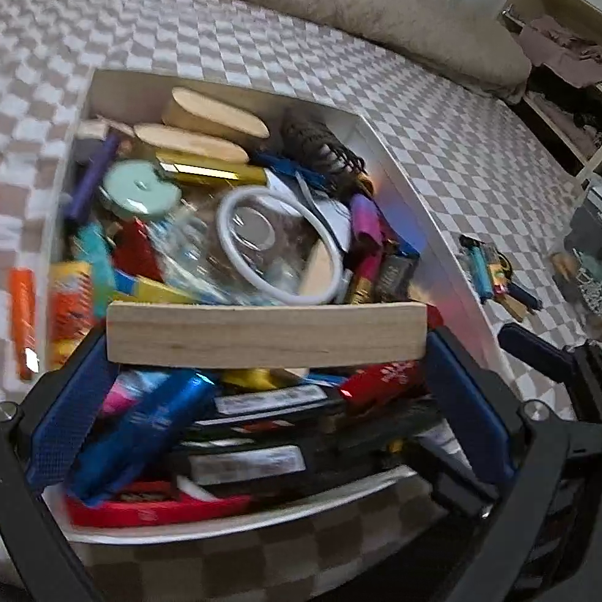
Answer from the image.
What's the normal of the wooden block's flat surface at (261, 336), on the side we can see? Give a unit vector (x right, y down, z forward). [0.17, 0.07, -0.98]
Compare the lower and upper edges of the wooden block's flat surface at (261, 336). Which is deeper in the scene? Lower
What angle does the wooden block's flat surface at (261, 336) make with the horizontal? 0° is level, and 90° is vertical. 37 deg
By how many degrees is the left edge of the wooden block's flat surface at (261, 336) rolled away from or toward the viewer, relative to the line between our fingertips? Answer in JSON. {"direction": "toward", "degrees": 4}
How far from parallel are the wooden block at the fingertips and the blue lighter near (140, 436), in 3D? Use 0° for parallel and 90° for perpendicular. 52 deg
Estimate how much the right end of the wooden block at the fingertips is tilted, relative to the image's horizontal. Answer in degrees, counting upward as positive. -1
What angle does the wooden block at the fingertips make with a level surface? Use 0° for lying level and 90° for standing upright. 16 deg
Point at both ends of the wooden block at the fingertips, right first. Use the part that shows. (426, 334) and (106, 328)
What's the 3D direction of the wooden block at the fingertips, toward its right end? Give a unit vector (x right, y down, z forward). [0.98, 0.02, 0.17]
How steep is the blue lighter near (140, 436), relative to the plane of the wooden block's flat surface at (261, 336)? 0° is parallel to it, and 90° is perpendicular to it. 32 deg
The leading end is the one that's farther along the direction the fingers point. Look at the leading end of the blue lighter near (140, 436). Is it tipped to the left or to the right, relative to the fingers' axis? Right
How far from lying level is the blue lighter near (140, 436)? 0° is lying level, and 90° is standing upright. 4 deg
